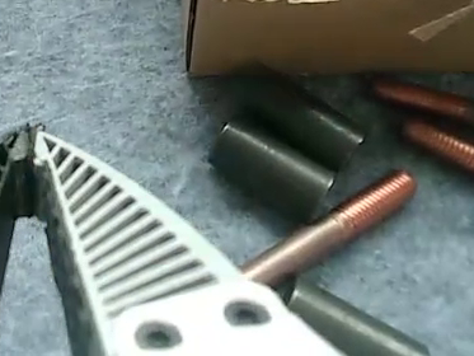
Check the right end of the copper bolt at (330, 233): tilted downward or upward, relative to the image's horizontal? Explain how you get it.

Ends: right (414, 180); left (249, 282)
Result: upward

